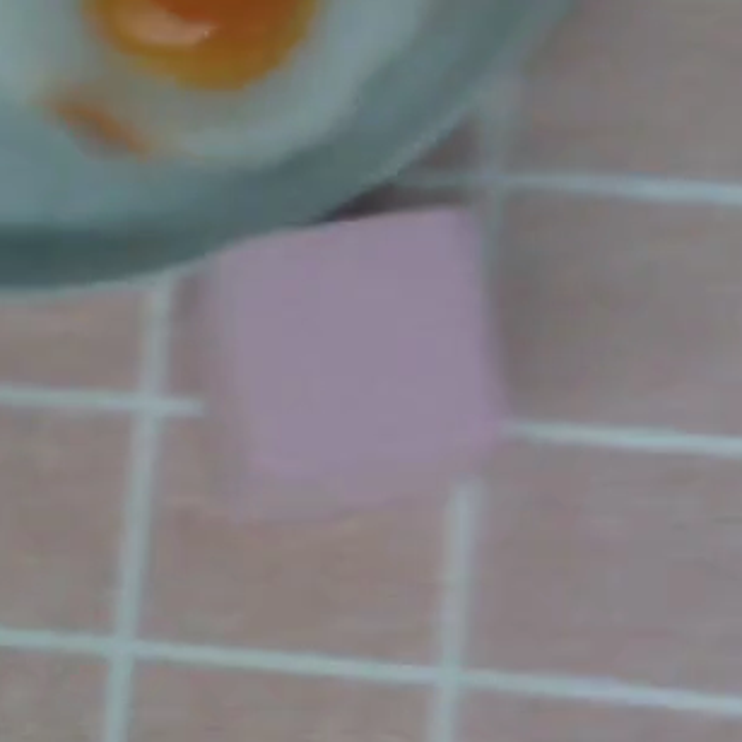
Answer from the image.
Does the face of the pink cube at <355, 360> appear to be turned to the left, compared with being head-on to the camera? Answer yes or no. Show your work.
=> Normal (right, down, forward): [0.18, -0.29, -0.94]
Result: No.
